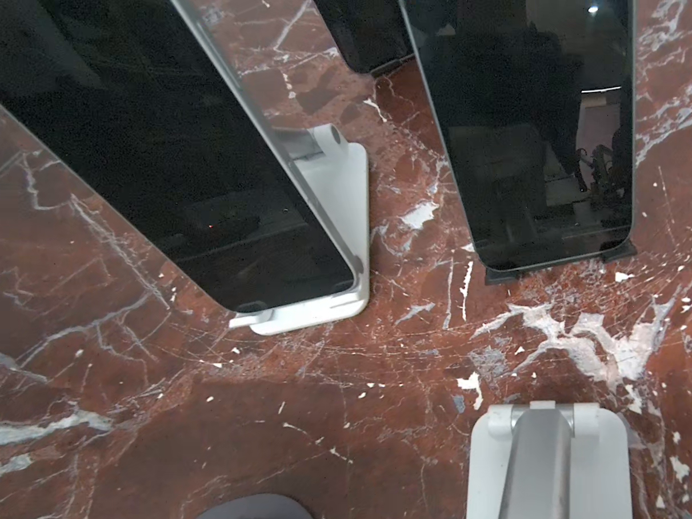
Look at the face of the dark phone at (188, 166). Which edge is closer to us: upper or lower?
the upper edge
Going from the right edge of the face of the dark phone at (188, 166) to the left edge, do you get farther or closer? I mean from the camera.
farther
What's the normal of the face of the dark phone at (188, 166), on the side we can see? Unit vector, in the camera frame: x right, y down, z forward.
(-0.19, 0.63, -0.75)
